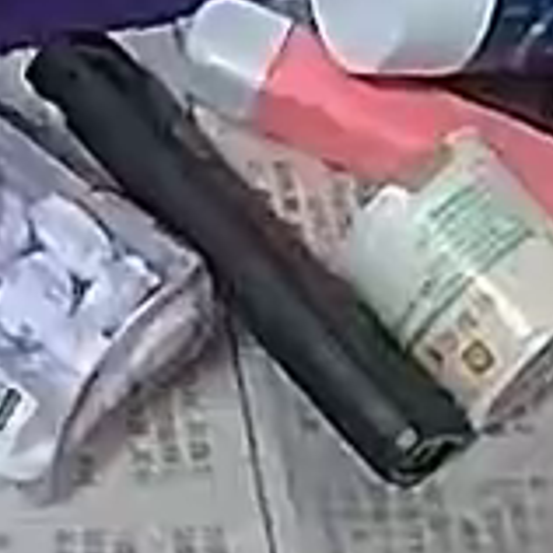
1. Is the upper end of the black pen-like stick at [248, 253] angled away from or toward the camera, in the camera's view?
Away
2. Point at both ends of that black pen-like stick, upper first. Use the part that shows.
[54, 37] and [440, 471]
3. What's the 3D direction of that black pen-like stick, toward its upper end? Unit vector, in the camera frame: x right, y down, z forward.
(-0.63, -0.70, 0.35)
